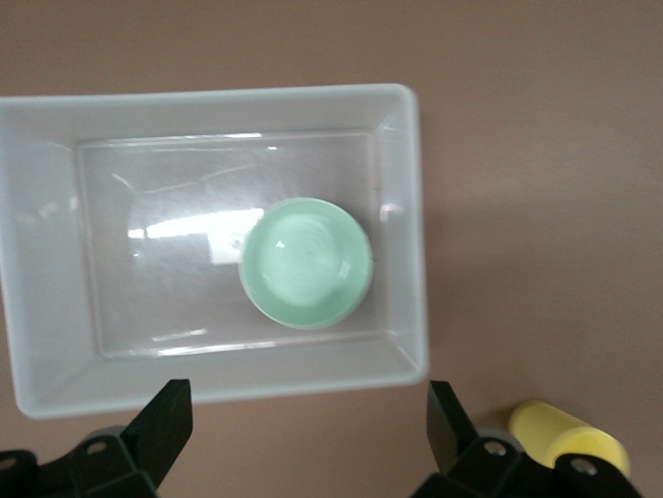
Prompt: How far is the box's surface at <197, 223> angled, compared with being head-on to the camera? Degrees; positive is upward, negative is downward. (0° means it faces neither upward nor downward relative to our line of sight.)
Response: 0

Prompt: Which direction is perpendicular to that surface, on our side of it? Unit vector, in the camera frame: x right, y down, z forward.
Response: (0.09, 0.06, -0.99)

